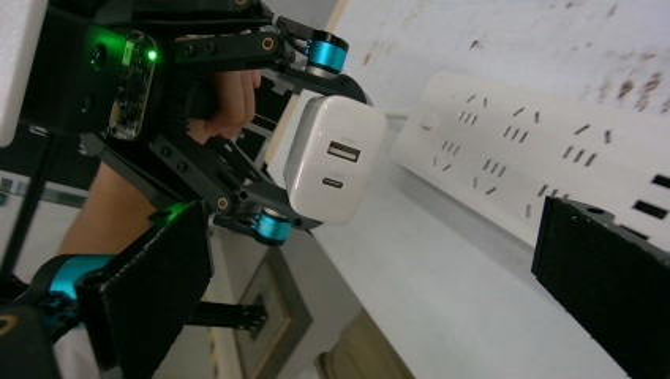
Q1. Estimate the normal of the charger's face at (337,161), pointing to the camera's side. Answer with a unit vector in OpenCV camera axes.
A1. (0.12, 0.26, -0.96)

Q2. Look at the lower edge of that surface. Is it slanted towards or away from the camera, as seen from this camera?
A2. Away from the camera

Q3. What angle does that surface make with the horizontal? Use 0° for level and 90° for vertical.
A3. 69 degrees

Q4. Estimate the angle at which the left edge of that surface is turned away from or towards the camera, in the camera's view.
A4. 8 degrees towards the camera

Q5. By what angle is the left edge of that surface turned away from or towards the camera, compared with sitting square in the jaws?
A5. 7 degrees towards the camera

